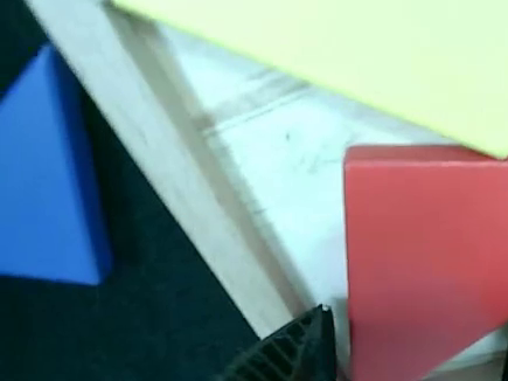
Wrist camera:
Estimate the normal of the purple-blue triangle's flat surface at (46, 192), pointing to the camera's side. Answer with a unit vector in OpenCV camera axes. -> x=-0.19, y=0.43, z=-0.89
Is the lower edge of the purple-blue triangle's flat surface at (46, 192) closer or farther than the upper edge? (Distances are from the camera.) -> farther
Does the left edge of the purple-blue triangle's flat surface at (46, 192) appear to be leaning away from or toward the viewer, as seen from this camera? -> away from the viewer
